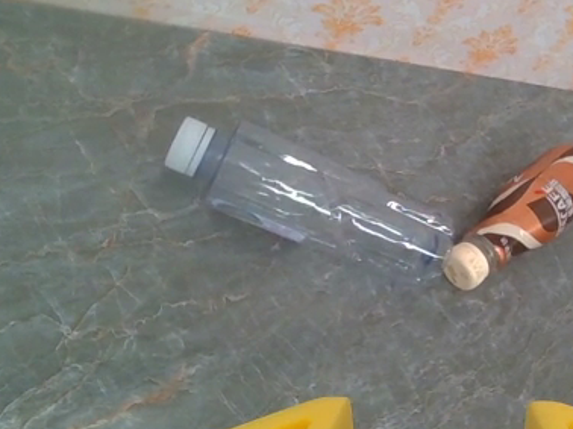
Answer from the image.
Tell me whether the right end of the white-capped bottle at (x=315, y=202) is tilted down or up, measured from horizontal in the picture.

down

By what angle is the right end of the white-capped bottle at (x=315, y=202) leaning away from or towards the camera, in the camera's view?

away from the camera by 9 deg

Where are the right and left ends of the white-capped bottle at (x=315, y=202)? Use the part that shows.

(x=446, y=260) and (x=174, y=139)

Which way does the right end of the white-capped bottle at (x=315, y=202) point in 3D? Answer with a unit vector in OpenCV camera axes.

[0.91, 0.40, 0.12]

